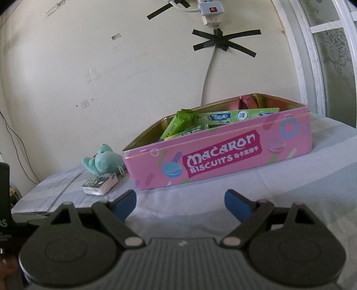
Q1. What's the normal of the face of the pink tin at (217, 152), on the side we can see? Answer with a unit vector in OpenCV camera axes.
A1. x=-0.18, y=0.33, z=-0.93

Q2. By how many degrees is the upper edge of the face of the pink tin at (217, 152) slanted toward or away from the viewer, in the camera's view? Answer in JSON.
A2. {"direction": "toward", "degrees": 22}

